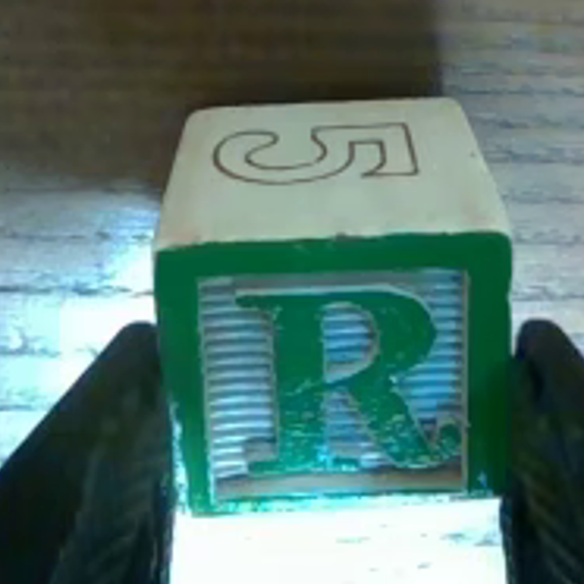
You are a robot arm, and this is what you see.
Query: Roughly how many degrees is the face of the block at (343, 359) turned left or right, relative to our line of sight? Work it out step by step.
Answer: Normal (right, down, forward): (0.00, 0.42, -0.91)
Result: Right by 3°
